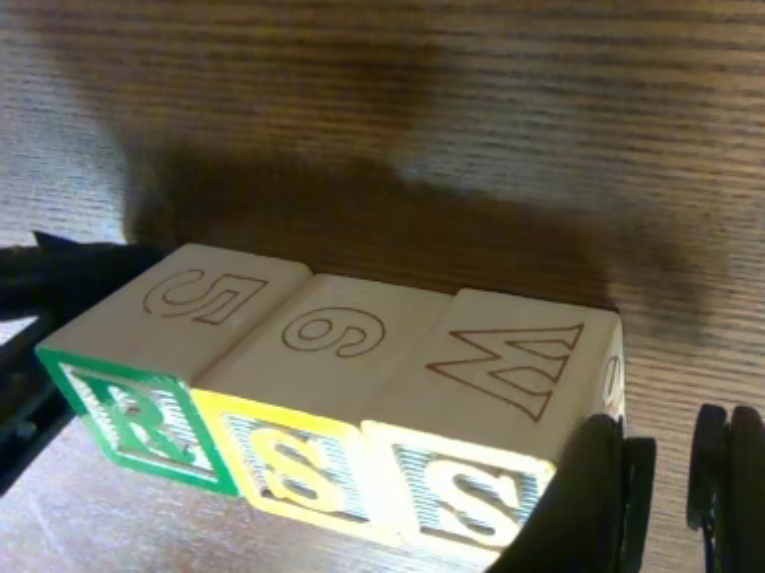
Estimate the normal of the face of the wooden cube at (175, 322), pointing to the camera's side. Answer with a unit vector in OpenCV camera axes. x=-0.22, y=-0.76, z=-0.61
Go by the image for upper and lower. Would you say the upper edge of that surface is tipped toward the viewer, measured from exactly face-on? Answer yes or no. no
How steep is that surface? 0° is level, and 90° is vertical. 87°
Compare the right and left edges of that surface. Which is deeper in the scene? the left edge
